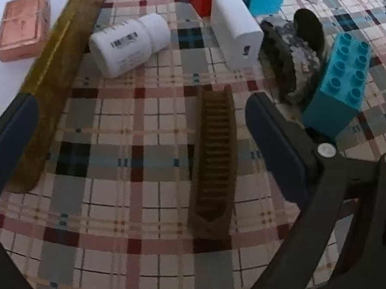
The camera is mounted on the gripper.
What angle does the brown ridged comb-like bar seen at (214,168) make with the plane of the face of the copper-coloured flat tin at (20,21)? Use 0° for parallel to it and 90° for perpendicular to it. 2°
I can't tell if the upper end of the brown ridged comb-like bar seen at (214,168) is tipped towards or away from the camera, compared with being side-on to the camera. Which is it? Away
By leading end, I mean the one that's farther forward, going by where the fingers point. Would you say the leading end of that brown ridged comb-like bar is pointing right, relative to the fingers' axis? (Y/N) Y
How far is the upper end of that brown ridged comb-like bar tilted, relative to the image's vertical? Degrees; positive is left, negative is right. -2
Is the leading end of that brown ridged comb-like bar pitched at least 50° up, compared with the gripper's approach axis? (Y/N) N
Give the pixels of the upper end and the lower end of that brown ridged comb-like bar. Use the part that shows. (215,85) and (208,250)
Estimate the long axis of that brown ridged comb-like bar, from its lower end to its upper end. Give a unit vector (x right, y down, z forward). [0.04, -0.91, 0.41]
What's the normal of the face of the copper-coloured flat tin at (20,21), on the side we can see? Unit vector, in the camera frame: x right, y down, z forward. [0.07, -0.37, -0.93]
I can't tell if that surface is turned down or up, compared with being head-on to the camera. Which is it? Up
